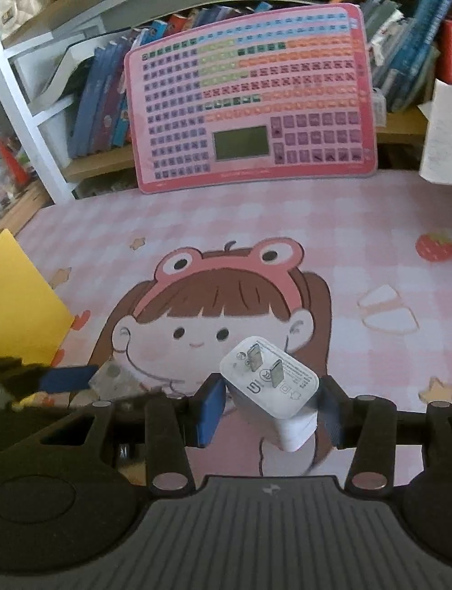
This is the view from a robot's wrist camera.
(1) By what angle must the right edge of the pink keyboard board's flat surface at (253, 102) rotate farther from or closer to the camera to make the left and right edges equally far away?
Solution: turn it farther from the camera by 17 degrees
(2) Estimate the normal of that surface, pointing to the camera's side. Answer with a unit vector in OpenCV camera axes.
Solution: [-0.36, 0.42, -0.83]
